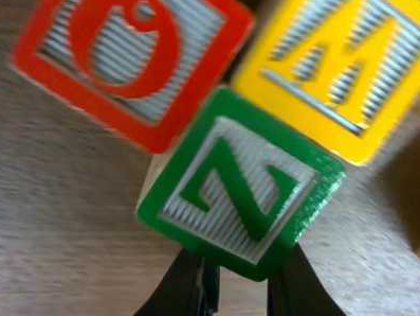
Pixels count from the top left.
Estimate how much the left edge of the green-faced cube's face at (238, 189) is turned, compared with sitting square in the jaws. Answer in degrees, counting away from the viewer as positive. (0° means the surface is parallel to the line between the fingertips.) -5
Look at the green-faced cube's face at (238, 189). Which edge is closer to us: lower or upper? The upper edge.
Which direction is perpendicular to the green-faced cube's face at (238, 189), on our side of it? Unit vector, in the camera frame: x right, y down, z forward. (0.03, 0.38, -0.92)
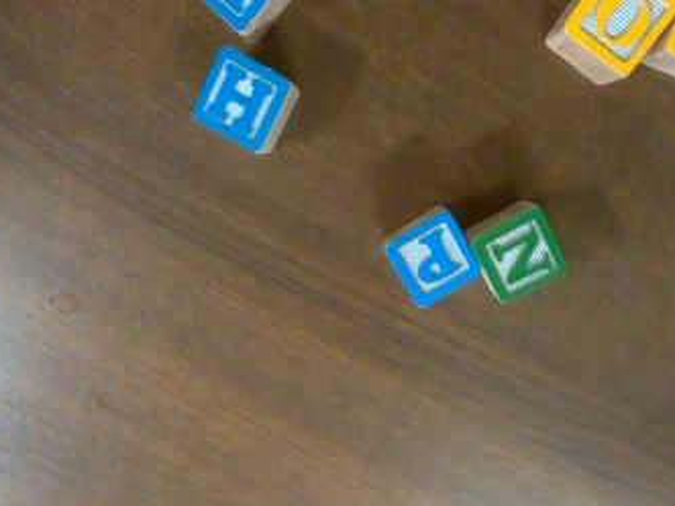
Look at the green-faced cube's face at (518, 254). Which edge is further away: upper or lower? The lower edge.
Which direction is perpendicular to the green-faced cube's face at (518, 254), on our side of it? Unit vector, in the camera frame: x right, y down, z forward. (-0.08, 0.13, -0.99)
